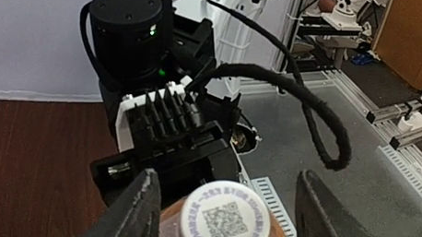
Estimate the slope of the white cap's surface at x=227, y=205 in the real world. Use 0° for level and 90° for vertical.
17 degrees.
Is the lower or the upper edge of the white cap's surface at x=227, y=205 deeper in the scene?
Upper.
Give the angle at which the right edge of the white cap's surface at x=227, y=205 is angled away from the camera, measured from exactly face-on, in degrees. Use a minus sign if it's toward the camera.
5
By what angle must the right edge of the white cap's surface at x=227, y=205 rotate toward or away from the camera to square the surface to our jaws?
Turn it 5 degrees toward the camera.
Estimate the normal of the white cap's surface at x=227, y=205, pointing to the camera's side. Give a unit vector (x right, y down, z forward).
(0.05, -0.53, -0.85)
